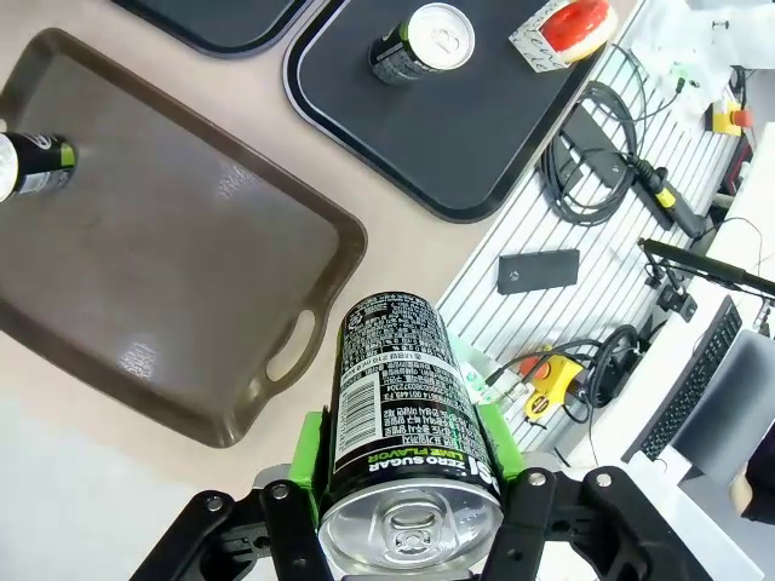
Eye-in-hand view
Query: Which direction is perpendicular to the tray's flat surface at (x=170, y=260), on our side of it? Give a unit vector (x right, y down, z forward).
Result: (0.28, 0.32, -0.90)
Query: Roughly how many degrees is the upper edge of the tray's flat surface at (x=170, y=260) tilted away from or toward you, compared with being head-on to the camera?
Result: Toward me by 15 deg
